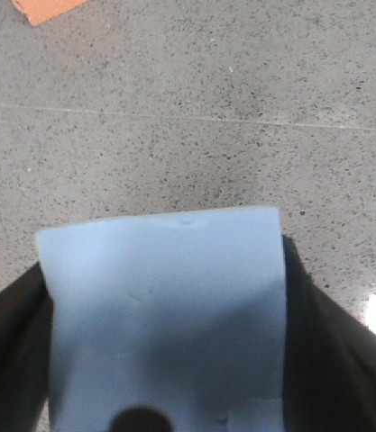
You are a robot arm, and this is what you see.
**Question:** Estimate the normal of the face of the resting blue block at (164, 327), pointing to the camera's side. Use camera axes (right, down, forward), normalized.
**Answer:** (0.06, -0.05, -1.00)

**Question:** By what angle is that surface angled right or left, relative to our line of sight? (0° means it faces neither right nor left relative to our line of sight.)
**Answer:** 1° right

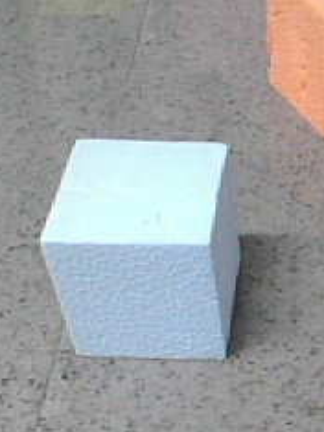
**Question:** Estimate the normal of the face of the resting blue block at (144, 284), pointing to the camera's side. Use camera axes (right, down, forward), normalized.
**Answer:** (-0.16, 0.62, -0.77)

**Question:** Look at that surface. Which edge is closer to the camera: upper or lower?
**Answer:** the upper edge

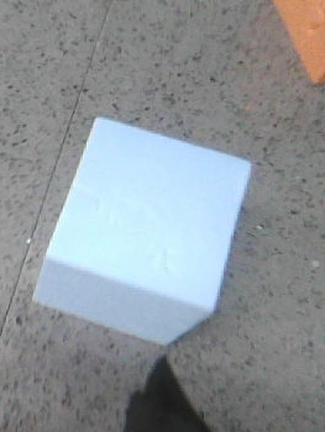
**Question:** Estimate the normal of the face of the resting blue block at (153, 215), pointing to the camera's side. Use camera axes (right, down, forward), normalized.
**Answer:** (0.26, -0.41, -0.87)

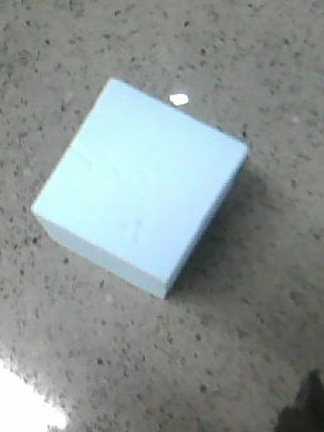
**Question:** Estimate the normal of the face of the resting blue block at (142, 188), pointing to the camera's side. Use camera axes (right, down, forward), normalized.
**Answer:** (0.03, -0.22, -0.98)

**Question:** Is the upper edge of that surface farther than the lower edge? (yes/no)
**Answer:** yes

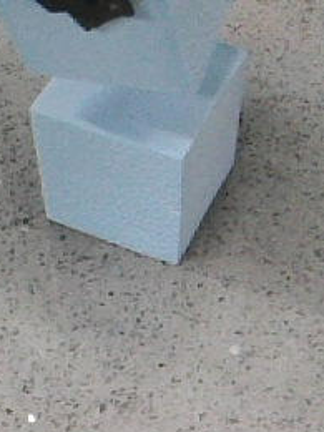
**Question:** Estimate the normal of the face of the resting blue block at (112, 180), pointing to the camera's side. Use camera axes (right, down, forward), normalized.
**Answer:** (-0.40, 0.69, -0.60)

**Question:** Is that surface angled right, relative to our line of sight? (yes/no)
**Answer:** no

